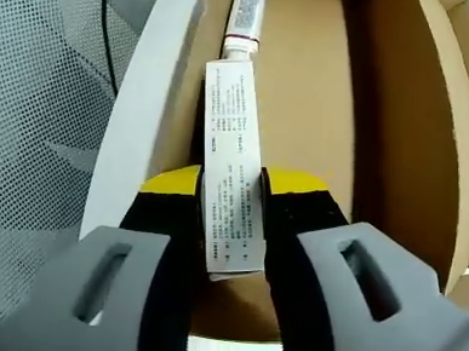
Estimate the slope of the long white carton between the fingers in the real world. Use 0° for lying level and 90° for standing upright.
4°
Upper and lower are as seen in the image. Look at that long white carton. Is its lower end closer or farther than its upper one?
Closer
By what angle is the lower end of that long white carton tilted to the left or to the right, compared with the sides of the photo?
Right by 1°
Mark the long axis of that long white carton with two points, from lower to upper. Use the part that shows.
(x=234, y=278) and (x=229, y=60)
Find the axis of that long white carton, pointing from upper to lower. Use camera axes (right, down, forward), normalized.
(0.02, 0.99, -0.17)
